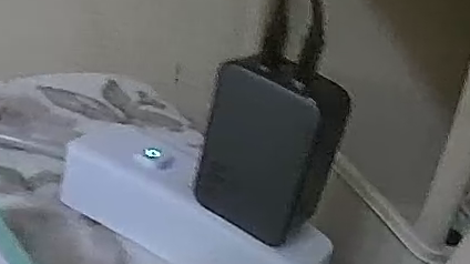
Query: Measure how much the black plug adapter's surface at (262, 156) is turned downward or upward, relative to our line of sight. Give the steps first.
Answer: Normal (right, down, forward): [-0.38, 0.28, -0.88]
Result: 19 degrees downward
